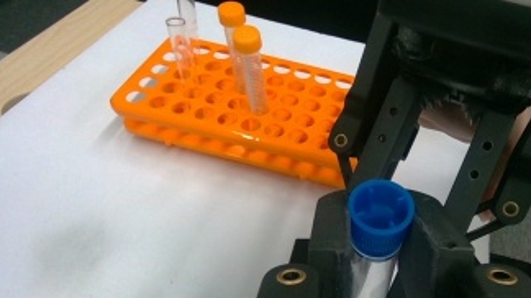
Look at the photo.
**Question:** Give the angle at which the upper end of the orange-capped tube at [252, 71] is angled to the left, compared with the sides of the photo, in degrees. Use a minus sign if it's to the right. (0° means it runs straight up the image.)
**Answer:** 9

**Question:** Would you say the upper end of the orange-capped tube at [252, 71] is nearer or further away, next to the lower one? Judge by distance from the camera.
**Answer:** nearer

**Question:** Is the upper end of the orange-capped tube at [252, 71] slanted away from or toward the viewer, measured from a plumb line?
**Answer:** toward the viewer

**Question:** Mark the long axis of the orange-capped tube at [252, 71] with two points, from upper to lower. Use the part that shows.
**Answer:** [244, 25] and [259, 114]

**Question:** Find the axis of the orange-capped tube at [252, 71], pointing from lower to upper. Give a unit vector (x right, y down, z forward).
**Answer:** x=-0.08, y=-0.54, z=-0.84

